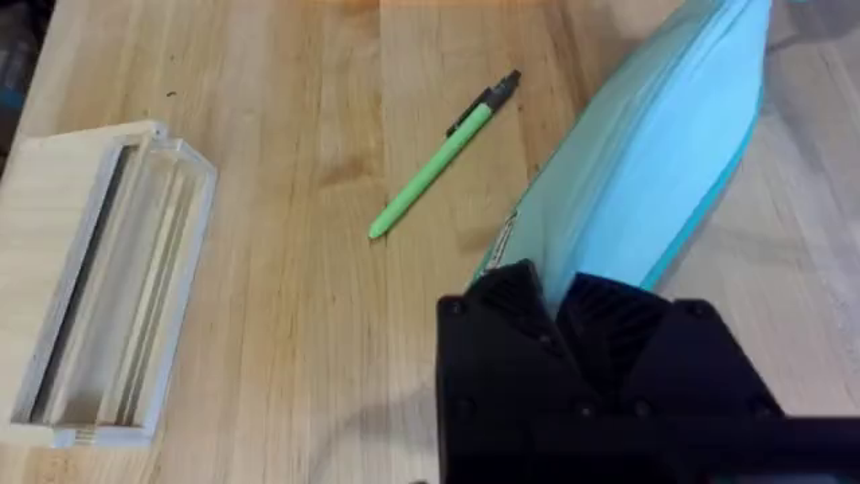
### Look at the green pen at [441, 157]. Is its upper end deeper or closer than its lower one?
Deeper

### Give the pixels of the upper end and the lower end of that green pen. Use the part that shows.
[516, 69] and [371, 238]

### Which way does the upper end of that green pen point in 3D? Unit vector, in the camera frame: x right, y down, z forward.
[0.63, -0.76, 0.17]

